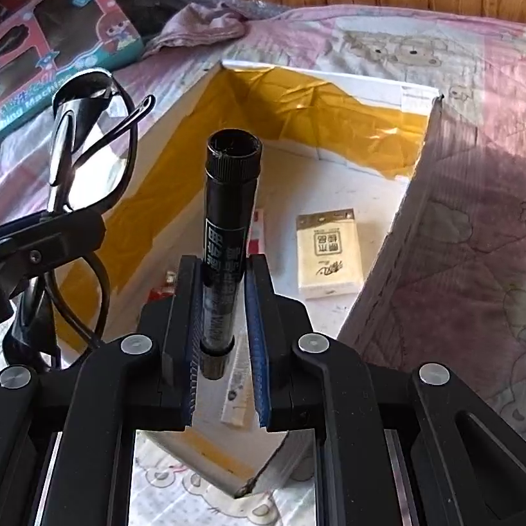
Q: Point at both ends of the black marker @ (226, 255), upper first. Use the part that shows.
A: (239, 129) and (211, 380)
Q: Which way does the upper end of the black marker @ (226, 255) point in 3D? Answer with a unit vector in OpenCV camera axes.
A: [0.13, -0.73, -0.67]
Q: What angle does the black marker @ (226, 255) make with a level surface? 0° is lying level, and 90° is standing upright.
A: 64°
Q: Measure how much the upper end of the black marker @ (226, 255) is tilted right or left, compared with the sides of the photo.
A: 6° right
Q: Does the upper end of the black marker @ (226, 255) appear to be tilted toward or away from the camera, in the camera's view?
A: toward
